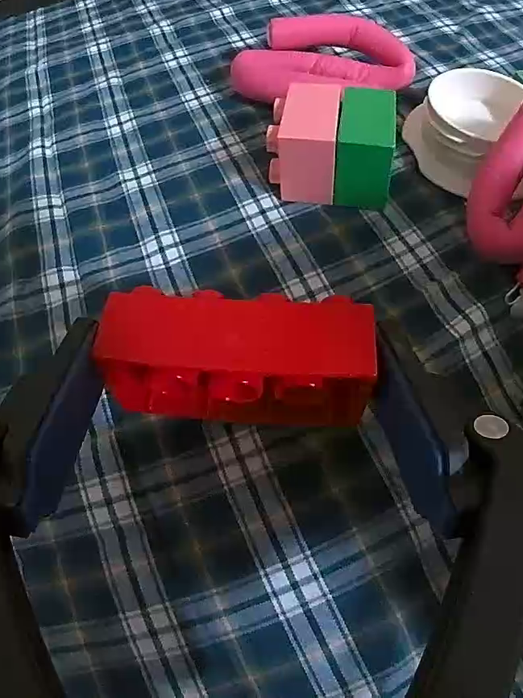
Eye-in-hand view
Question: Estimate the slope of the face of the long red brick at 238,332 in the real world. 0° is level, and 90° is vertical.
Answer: 5 deg

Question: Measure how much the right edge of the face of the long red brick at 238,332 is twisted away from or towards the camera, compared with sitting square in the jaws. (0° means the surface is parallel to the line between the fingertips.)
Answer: Towards the camera by 6 deg

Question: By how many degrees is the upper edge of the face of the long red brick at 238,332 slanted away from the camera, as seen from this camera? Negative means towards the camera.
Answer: 32

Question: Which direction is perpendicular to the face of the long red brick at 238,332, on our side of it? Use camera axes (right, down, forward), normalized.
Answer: [-0.04, -0.50, -0.86]

